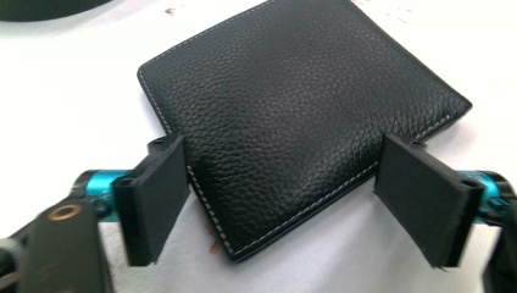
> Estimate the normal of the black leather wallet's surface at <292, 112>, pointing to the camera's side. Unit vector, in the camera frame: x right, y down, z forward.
[-0.07, -0.43, -0.90]
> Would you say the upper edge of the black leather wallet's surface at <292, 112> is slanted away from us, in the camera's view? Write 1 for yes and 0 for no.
1
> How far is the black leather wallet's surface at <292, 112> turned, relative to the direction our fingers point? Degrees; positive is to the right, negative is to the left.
-5
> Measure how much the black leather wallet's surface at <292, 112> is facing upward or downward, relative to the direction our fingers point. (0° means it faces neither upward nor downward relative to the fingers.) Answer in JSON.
{"direction": "up", "degrees": 43}
